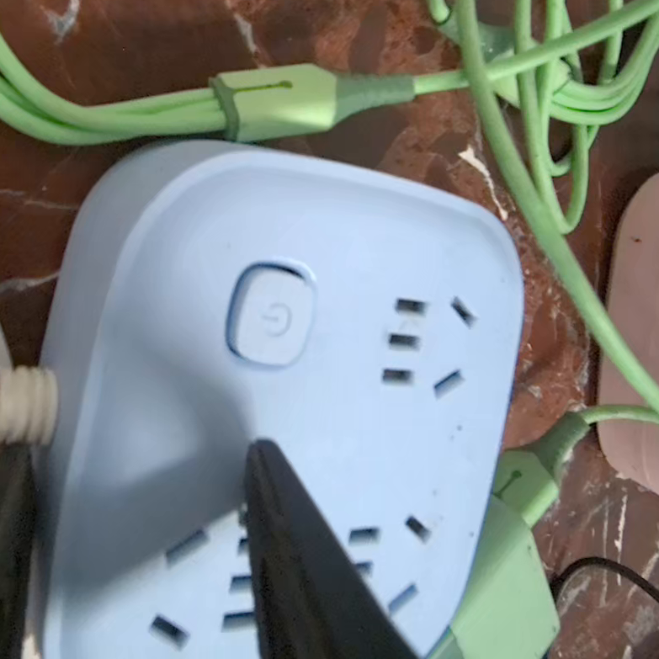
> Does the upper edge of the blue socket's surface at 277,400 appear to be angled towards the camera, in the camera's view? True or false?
True.
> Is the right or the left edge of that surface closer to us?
The left edge.
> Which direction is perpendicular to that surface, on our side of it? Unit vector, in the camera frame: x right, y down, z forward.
(0.63, 0.33, -0.70)
